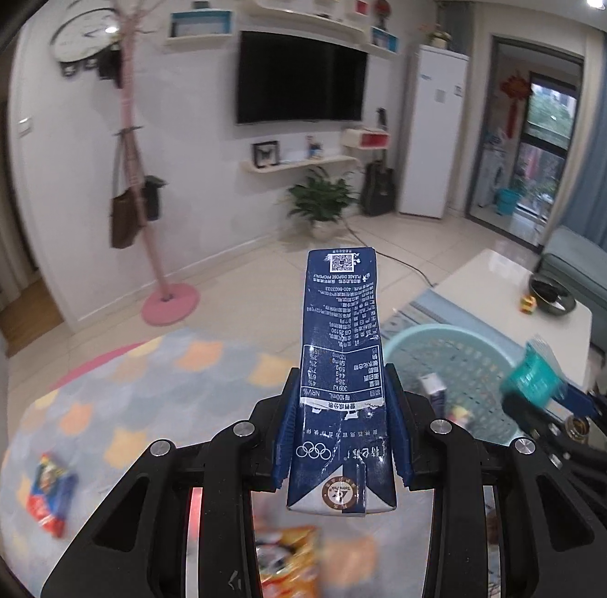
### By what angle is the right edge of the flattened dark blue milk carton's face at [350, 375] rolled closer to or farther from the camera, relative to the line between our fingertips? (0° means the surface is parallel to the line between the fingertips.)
Closer to the camera by 5°.

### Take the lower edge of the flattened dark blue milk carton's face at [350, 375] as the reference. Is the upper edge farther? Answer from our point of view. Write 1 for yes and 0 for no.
1

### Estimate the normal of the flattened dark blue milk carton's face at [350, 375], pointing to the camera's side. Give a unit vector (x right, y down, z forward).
[-0.18, -0.64, -0.75]

